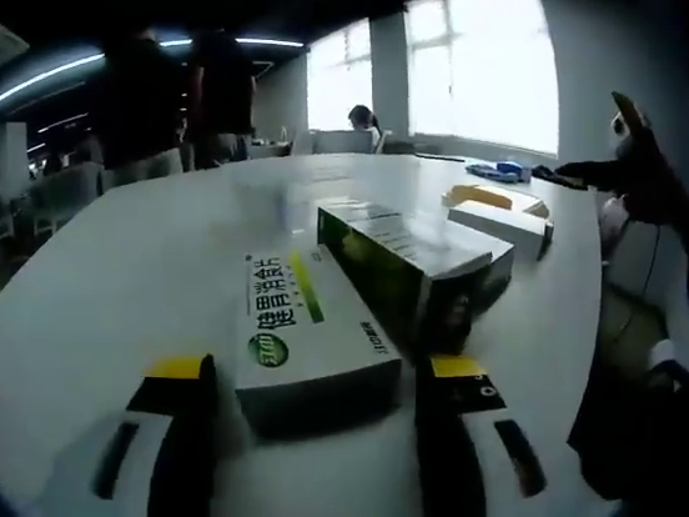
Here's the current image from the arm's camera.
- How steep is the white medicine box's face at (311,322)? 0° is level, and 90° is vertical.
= 1°
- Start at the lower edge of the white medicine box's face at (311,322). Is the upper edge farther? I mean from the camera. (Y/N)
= Y
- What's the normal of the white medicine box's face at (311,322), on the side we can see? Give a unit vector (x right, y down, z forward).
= [0.01, -0.89, -0.45]
